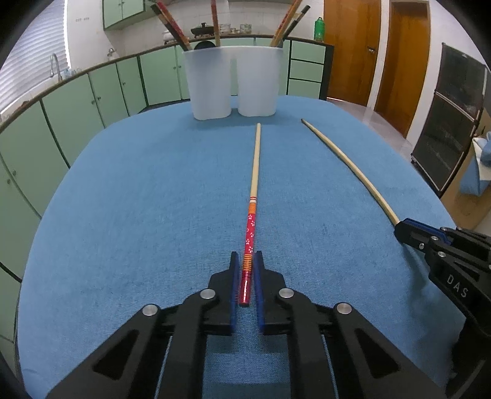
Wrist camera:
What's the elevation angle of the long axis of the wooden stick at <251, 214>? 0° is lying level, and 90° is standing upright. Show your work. Ends: upper <259, 123>; lower <243, 306>
Axis, lower to upper (right, down, forward): (0.09, -0.73, 0.67)
Up: (0.00, -0.68, -0.73)
Result: 0°
